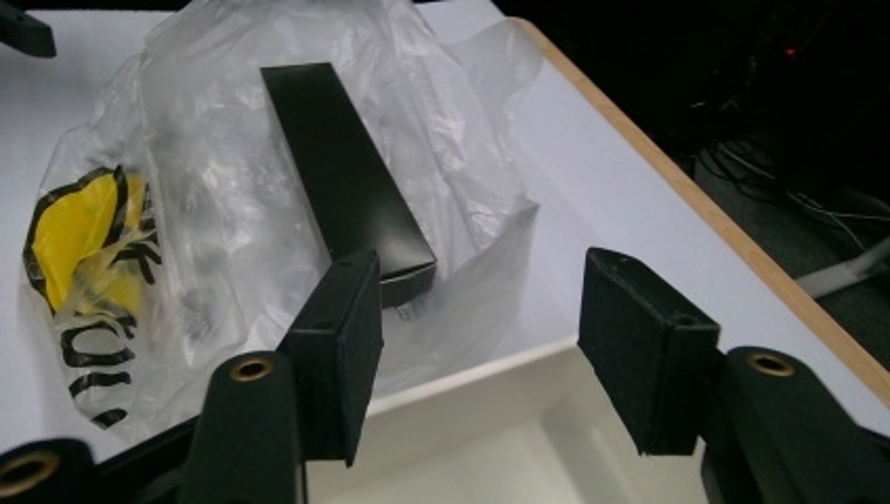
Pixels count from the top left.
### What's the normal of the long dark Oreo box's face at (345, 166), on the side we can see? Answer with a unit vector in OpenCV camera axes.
x=0.13, y=-0.62, z=-0.78

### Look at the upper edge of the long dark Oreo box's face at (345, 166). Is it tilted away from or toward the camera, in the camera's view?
Away.

